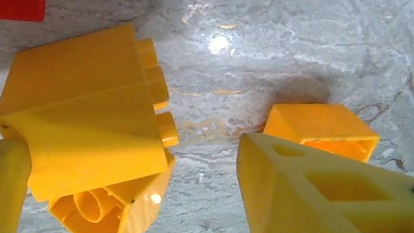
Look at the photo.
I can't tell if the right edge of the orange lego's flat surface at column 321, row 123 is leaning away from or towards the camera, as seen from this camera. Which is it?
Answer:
Away.
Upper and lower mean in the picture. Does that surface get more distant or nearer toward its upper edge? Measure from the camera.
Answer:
More distant.
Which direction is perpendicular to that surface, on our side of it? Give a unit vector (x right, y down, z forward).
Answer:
[0.21, -0.79, -0.57]
